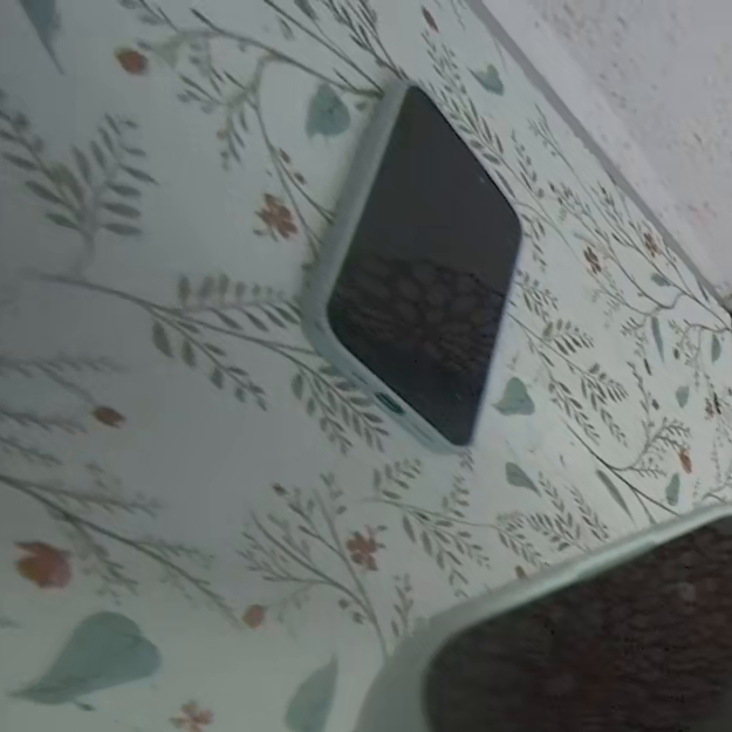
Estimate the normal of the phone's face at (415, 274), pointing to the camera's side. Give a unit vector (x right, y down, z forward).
(0.70, -0.30, -0.65)
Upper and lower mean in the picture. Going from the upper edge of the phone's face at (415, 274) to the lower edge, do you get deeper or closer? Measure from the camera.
Closer.
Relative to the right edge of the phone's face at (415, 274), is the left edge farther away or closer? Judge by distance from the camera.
Closer.
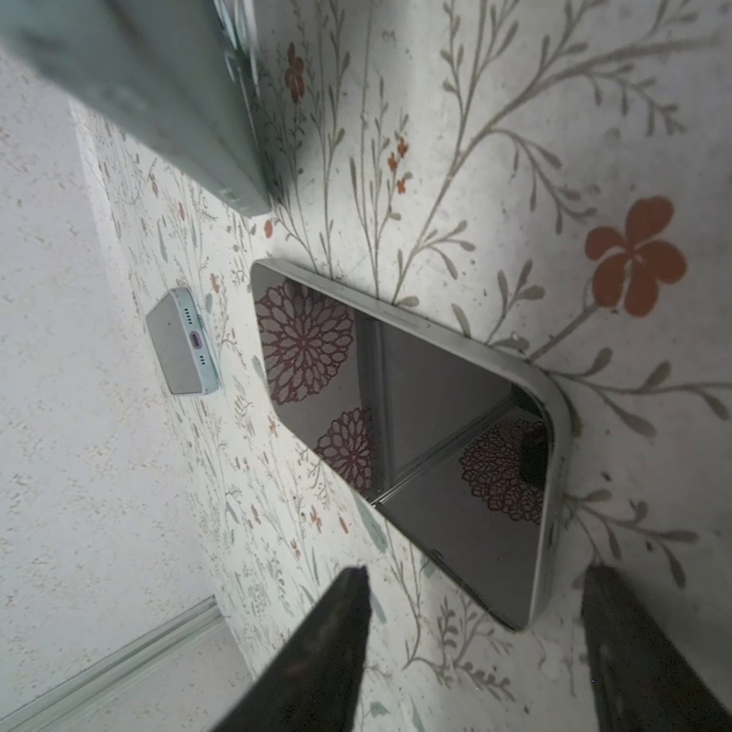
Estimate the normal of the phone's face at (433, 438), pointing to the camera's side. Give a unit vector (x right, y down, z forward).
(-0.84, 0.28, -0.47)
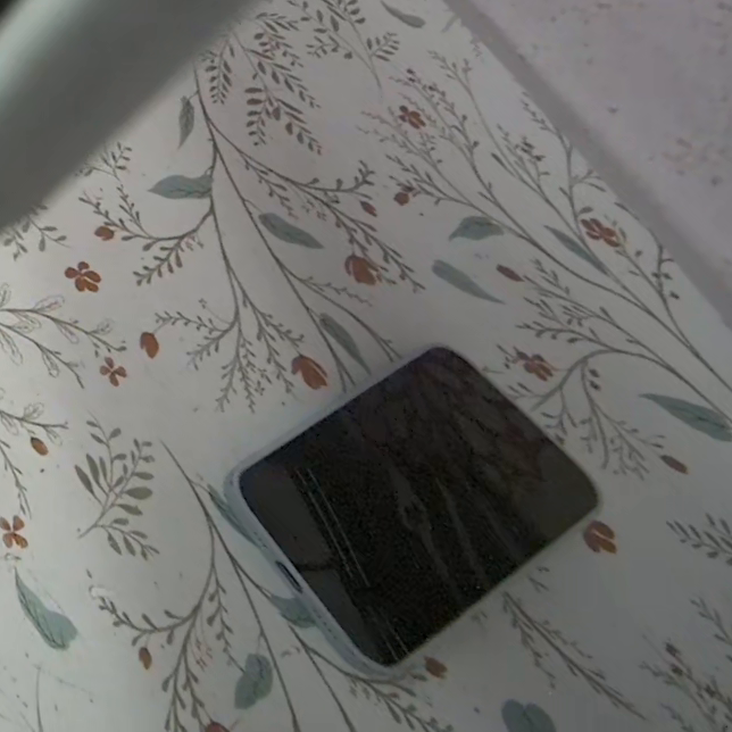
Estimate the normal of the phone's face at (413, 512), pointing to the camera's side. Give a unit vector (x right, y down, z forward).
(0.55, -0.42, -0.73)
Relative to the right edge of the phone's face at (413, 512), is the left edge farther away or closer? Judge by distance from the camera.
Closer.
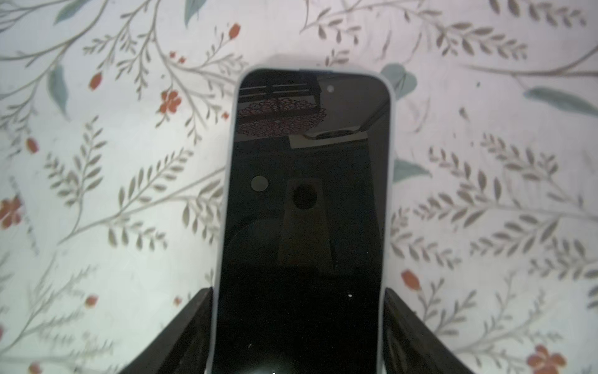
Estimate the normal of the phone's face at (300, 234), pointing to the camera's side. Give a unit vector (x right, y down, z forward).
(-0.03, -0.06, -1.00)
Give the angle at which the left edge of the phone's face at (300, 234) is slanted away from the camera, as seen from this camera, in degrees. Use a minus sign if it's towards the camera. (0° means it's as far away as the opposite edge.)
2
